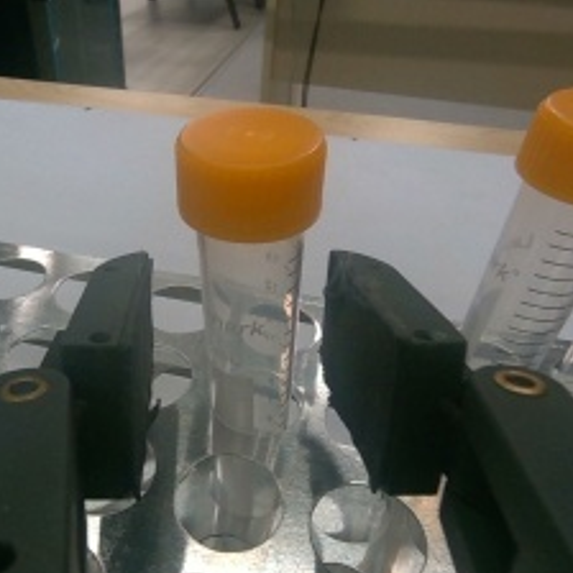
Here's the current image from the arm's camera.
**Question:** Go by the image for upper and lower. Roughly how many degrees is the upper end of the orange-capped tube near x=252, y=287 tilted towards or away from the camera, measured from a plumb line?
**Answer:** 2° towards

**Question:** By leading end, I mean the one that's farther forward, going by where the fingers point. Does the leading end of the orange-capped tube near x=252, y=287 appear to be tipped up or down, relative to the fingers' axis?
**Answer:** down

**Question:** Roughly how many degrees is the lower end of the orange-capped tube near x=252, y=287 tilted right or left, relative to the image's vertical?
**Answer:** 0°

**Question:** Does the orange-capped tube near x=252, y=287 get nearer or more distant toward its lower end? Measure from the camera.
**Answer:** more distant

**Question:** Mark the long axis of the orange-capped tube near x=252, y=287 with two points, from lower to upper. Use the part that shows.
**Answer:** x=251, y=463 and x=253, y=108

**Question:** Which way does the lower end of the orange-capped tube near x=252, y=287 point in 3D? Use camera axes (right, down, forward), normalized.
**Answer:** (-0.04, 0.76, 0.64)

